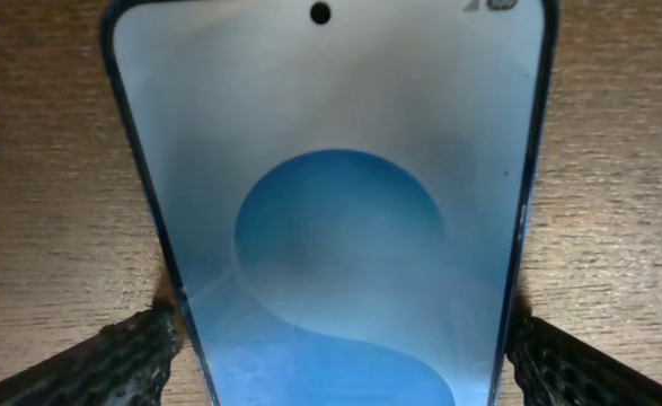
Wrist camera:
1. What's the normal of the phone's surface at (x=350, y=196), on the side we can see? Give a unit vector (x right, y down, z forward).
x=-0.06, y=0.39, z=-0.92
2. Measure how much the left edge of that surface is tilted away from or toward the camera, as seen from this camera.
1° away from the camera
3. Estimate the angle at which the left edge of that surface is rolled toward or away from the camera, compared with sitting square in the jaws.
1° away from the camera
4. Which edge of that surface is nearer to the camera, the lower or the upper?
The upper edge
